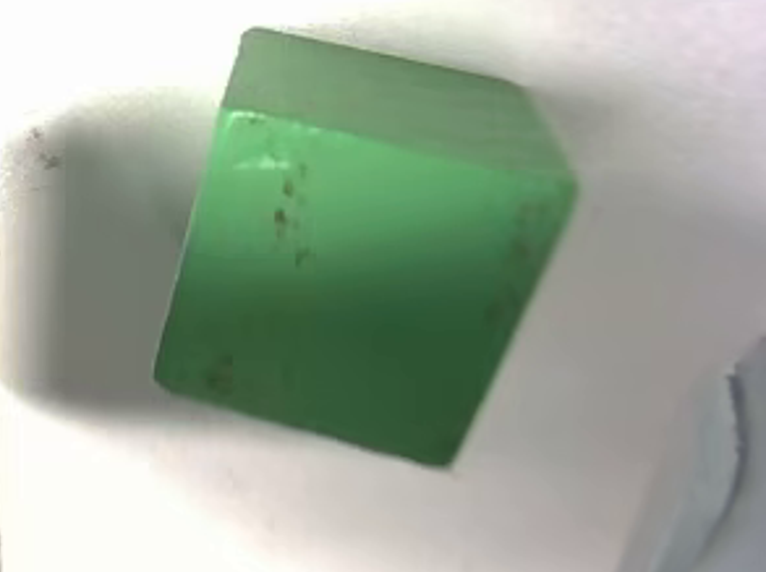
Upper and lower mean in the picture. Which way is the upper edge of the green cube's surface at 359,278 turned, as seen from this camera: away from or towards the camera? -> Towards
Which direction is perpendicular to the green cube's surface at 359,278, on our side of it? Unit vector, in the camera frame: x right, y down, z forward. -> (0.05, 0.41, -0.91)
